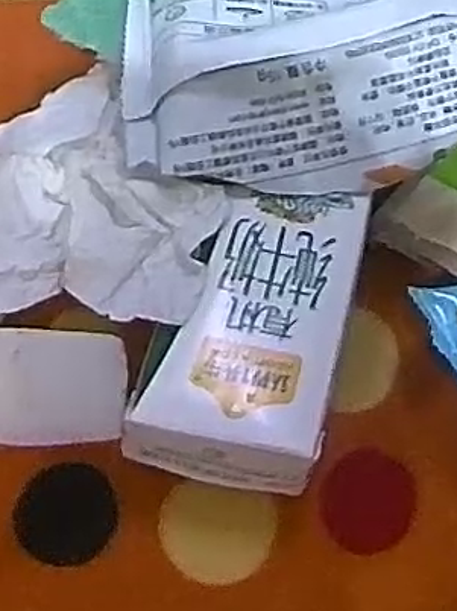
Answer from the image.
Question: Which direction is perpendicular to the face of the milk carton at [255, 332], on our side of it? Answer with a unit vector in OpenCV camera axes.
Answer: [0.11, -0.45, -0.89]

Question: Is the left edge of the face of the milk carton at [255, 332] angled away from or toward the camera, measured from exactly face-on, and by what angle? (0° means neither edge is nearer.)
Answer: Toward the camera by 8°

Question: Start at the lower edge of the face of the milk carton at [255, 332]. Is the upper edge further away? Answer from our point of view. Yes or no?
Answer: Yes

